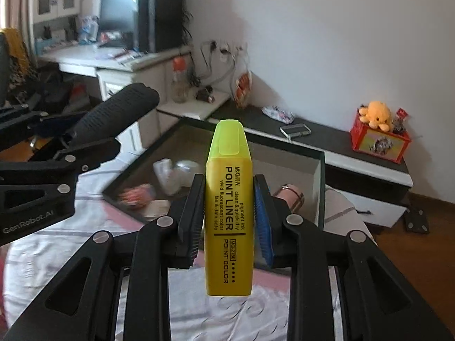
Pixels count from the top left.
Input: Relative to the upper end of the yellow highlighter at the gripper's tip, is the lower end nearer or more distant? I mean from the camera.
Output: Nearer
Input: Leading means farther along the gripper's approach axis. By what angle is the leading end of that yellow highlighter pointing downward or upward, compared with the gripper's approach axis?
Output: 45 degrees upward
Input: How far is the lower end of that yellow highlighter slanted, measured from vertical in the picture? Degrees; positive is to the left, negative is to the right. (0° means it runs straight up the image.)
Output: 0
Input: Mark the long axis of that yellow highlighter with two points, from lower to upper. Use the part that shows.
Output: (x=230, y=295) and (x=230, y=119)
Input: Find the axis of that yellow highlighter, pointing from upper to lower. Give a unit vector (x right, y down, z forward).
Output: [0.00, 0.95, -0.32]
